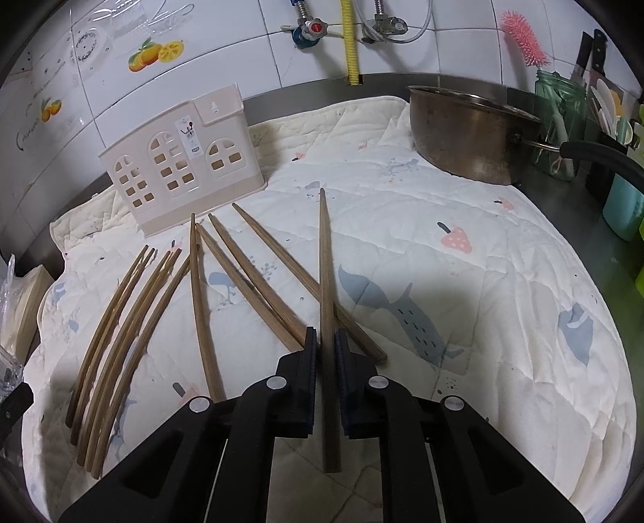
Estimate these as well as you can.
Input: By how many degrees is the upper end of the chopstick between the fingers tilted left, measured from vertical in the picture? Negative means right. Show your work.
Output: Ends: upper 322,188; lower 331,472
Result: 2
